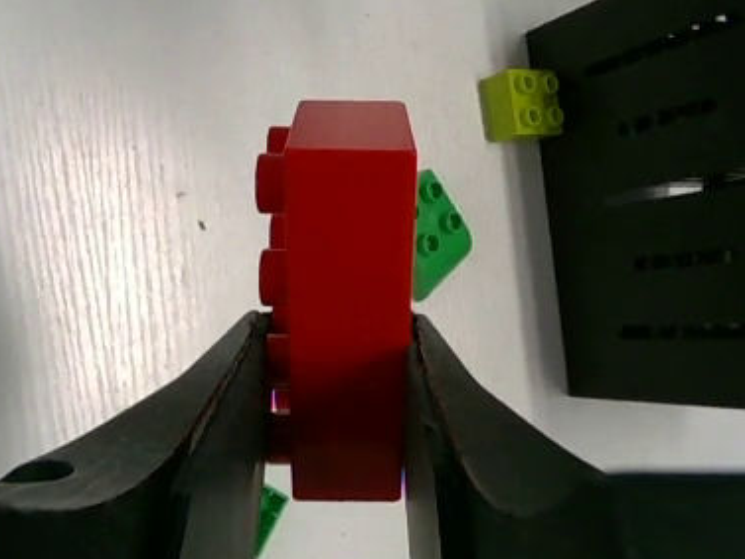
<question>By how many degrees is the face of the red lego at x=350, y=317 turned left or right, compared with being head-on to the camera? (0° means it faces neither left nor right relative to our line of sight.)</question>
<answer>0°</answer>
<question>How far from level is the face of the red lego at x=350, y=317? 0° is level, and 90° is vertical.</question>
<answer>43°</answer>
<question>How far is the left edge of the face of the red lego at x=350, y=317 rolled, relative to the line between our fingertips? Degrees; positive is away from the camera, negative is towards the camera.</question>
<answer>-1</answer>
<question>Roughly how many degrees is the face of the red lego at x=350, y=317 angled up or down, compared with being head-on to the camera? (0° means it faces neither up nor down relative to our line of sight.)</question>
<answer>down by 28°</answer>
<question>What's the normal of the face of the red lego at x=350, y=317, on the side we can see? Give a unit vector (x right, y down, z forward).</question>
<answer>x=0.02, y=0.43, z=-0.90</answer>
